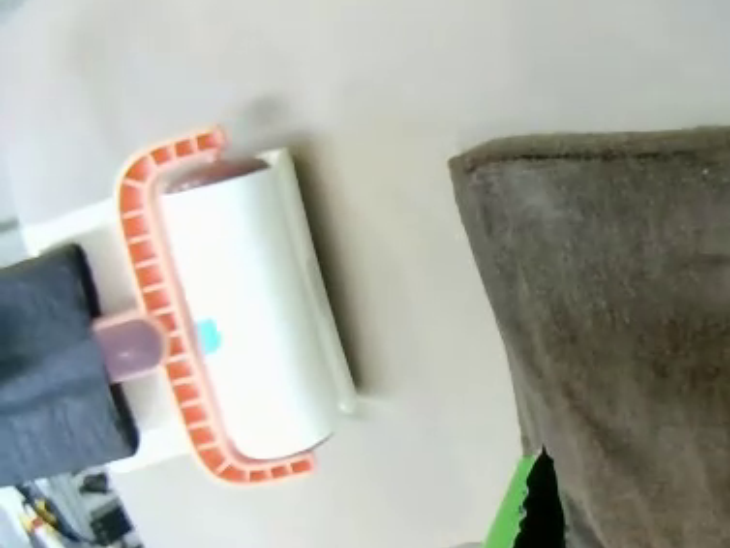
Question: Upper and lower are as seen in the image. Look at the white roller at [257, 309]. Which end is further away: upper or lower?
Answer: Lower

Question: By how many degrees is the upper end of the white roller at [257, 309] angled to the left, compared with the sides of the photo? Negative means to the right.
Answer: 15

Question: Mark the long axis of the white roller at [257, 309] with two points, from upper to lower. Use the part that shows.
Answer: [224, 164] and [299, 452]

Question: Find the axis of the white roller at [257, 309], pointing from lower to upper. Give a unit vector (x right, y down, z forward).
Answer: x=-0.22, y=-0.96, z=-0.18

